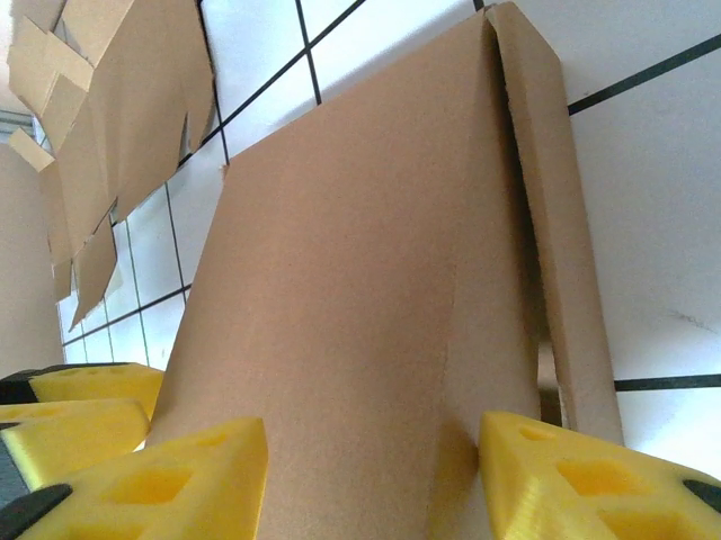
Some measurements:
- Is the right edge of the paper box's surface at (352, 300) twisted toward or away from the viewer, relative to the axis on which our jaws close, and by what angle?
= toward the viewer by 42°
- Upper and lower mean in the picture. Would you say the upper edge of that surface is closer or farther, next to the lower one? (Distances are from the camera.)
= farther
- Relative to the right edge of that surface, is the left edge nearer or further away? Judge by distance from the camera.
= further away
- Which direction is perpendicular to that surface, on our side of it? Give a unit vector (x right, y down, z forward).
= (-0.68, -0.33, -0.65)
